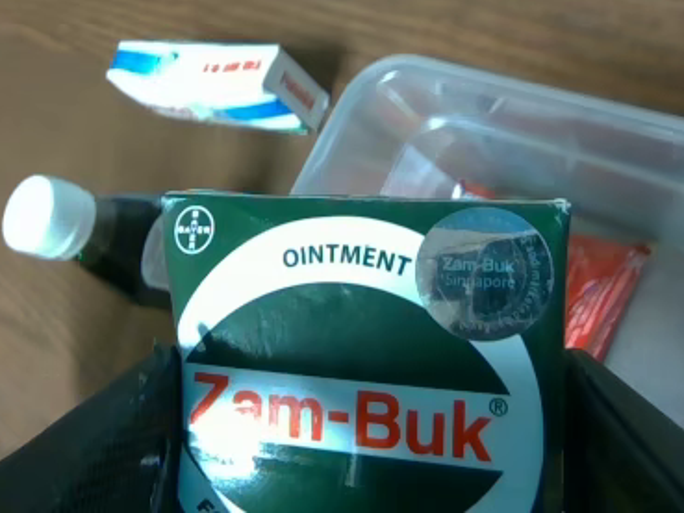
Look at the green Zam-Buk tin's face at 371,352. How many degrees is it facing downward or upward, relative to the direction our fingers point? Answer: up by 29°
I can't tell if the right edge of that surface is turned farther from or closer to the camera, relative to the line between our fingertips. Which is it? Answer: closer
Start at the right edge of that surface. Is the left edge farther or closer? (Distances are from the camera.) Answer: farther
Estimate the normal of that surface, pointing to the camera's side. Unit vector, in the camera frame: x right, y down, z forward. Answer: [-0.24, 0.06, -0.97]
